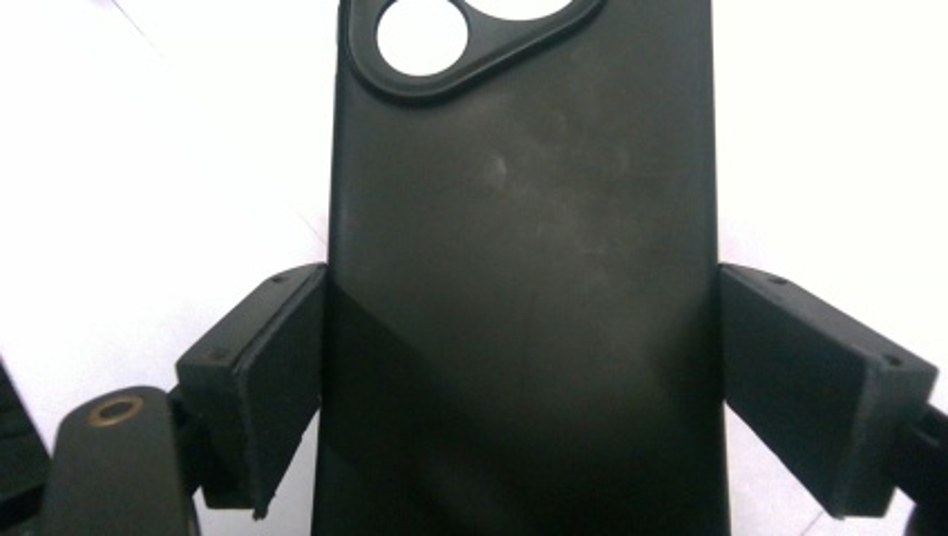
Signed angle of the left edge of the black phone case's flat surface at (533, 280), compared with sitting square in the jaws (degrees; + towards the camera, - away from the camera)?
0
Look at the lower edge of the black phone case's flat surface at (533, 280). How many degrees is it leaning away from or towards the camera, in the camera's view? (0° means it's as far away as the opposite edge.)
towards by 4 degrees
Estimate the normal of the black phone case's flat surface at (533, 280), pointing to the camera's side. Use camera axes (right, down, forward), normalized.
(0.02, -0.10, -0.99)
